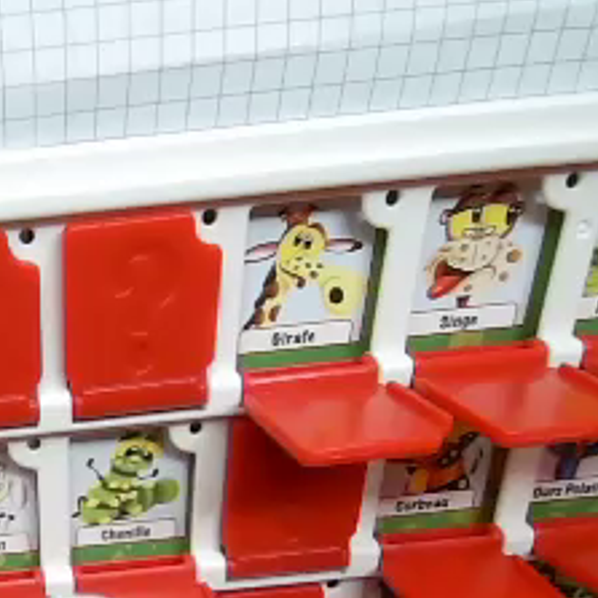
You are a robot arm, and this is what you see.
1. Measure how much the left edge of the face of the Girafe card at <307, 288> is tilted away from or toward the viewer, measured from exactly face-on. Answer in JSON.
{"direction": "toward", "degrees": 22}
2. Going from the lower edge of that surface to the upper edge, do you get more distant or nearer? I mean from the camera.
nearer
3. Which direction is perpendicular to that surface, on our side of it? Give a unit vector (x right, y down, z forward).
[0.36, 0.30, -0.88]
